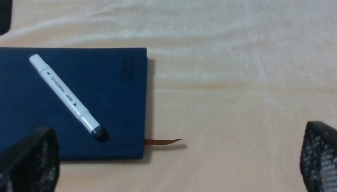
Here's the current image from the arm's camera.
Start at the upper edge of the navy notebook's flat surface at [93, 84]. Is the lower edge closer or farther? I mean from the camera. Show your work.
Normal (right, down, forward): [0.00, -0.51, -0.86]
Result: Closer.

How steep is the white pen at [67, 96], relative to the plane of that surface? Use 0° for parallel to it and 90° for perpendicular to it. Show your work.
Ends: lower [101, 135]; upper [31, 56]
Axis, upper to lower (right, down, forward): [0.68, 0.62, -0.38]
Other normal: [0.00, -0.51, -0.86]
Result: 1°.

